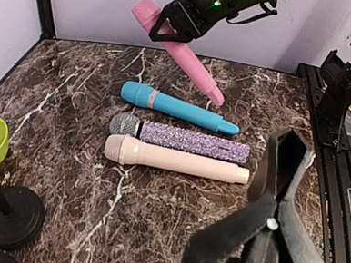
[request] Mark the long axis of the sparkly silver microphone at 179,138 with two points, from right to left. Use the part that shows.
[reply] 248,157 and 110,121
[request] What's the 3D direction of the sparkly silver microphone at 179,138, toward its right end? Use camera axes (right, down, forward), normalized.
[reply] [0.97, 0.25, -0.08]
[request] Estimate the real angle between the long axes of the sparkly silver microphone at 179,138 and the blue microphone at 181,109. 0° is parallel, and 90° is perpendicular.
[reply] 9 deg
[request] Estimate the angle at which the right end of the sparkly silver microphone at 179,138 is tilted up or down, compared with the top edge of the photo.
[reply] 14 deg down
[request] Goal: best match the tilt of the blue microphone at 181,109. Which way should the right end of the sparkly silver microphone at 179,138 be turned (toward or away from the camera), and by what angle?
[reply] turn it 6 deg toward the camera
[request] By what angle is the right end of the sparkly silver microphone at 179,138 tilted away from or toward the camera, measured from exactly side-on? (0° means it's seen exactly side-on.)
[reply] 4 deg toward the camera
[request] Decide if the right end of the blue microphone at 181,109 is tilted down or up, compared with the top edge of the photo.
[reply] down
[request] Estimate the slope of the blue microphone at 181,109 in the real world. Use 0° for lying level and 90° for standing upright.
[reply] 3 deg
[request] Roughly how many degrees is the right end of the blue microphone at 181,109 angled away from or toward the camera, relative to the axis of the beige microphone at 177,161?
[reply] 10 deg toward the camera
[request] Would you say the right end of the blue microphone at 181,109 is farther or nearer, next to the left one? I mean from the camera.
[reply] nearer
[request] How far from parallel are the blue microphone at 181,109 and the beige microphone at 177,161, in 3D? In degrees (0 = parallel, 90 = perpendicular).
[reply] 13 deg
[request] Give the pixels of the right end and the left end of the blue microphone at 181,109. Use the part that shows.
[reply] 239,132 and 122,89
